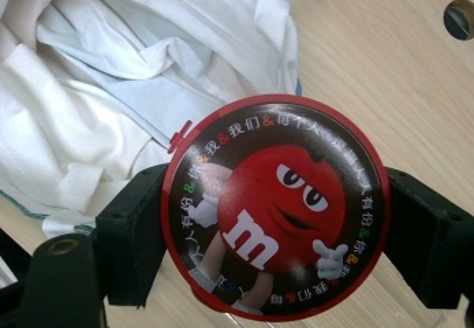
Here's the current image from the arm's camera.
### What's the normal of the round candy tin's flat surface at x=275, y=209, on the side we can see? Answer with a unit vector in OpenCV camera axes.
[0.00, 0.10, -1.00]

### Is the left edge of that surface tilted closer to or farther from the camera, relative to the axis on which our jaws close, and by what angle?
0°

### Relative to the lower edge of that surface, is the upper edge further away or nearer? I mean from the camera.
Nearer

